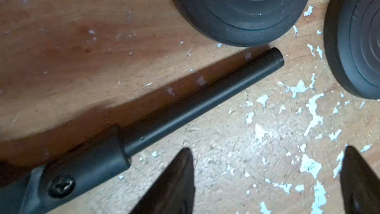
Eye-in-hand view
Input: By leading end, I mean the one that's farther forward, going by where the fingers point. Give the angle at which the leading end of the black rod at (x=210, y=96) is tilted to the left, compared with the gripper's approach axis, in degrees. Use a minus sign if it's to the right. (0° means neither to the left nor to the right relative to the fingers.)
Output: -56
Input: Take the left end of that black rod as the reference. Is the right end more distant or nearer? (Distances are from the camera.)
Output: More distant
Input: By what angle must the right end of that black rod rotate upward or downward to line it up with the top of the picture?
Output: Turn it downward by 29 degrees
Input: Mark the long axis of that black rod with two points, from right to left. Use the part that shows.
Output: (x=282, y=55) and (x=122, y=145)
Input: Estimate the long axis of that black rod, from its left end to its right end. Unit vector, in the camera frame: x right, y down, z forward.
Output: (0.90, -0.44, 0.07)
